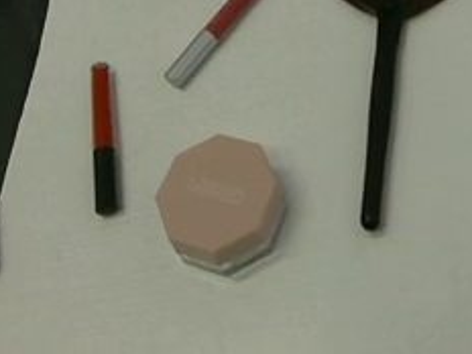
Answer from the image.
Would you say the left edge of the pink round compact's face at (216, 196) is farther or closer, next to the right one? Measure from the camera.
farther
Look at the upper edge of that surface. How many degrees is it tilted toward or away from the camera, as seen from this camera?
24° away
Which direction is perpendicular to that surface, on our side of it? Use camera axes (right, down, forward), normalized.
[-0.26, -0.41, -0.87]
